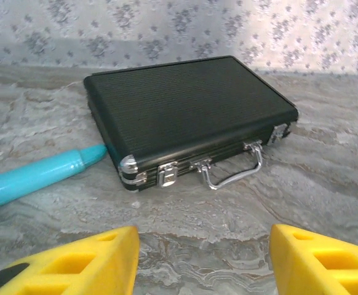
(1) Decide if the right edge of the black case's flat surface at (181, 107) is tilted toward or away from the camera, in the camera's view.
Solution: Away.
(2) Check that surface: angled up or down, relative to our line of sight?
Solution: Up.
